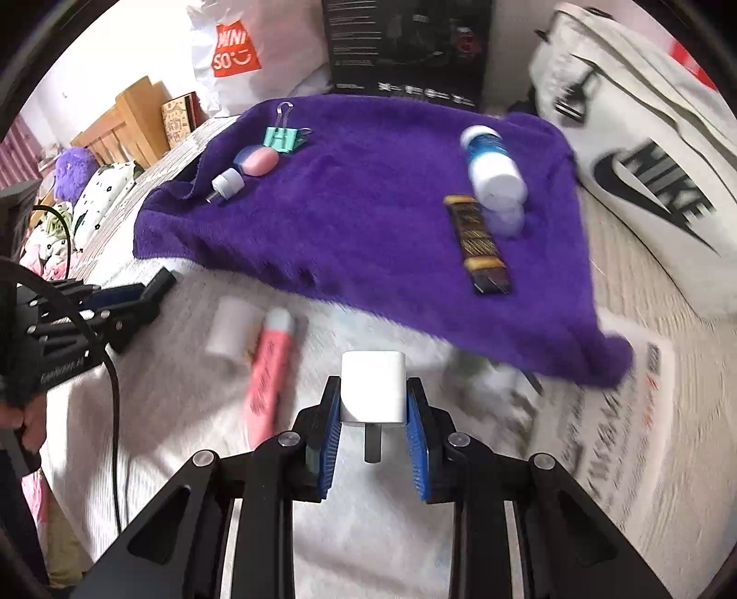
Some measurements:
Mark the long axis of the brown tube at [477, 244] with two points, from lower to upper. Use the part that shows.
[495, 298] and [456, 192]
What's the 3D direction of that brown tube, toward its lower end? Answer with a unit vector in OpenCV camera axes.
[0.08, 0.87, -0.49]
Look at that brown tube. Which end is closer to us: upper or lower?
Lower
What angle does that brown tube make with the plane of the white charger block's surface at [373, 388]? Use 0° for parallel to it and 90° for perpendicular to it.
0°
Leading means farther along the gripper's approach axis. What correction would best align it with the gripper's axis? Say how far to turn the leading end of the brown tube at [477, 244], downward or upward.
Turn it 49° down
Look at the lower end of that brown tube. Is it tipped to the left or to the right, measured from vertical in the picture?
Right
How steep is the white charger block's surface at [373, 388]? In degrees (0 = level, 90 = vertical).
3°
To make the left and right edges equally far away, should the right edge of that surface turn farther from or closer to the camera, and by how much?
Turn it 7° farther from the camera
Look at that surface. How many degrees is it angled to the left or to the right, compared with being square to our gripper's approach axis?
9° left
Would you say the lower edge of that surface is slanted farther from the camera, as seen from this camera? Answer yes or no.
No
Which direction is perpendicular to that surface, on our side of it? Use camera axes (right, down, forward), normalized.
[-0.13, -0.48, -0.87]
